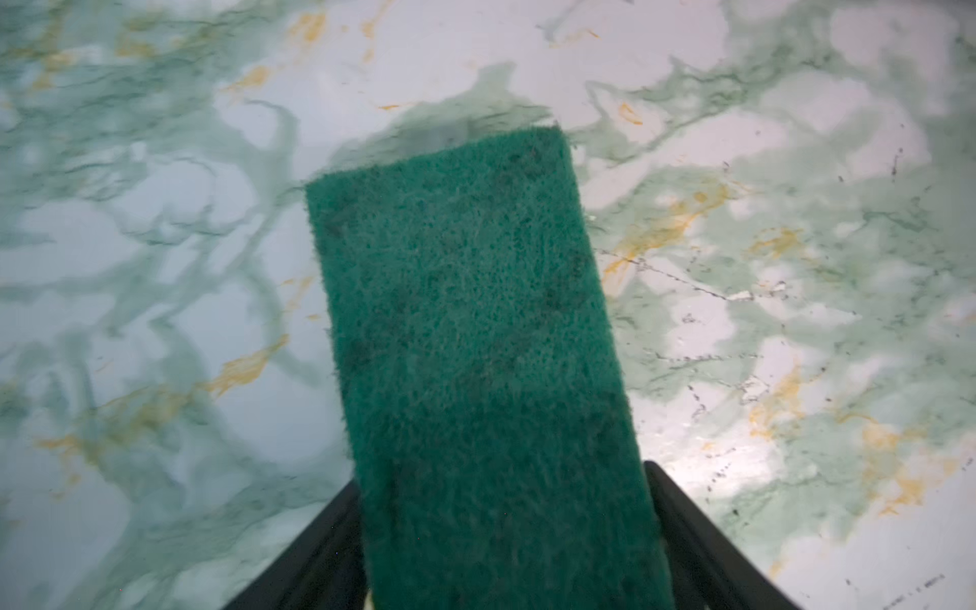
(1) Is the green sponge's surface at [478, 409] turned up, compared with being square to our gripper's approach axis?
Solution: Yes.
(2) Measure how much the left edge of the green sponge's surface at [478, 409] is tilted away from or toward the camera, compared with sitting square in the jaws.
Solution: 2° away.
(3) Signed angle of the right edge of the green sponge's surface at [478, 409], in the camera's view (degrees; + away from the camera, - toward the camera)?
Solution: -6
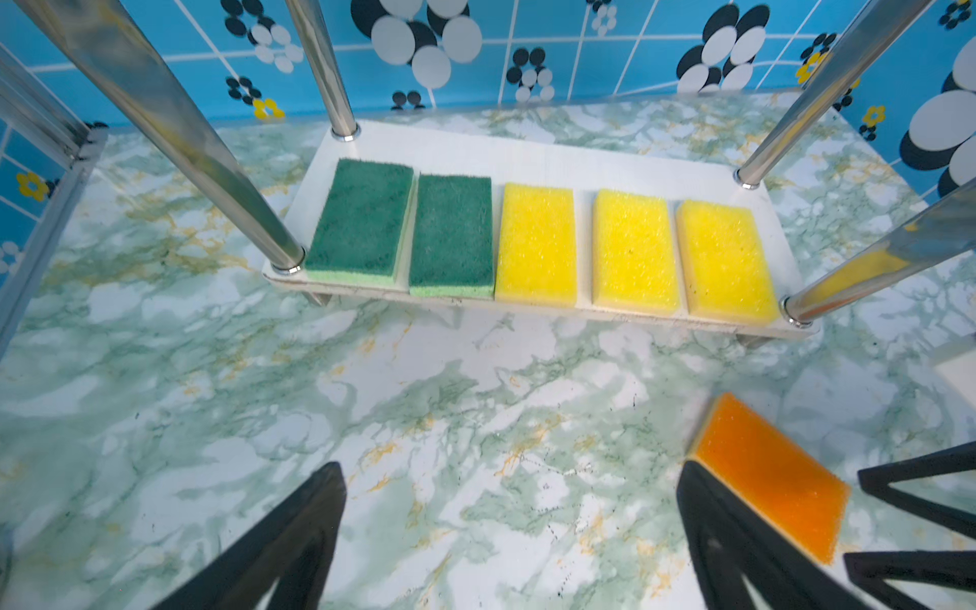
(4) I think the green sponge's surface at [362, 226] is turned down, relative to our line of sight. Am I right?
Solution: No.
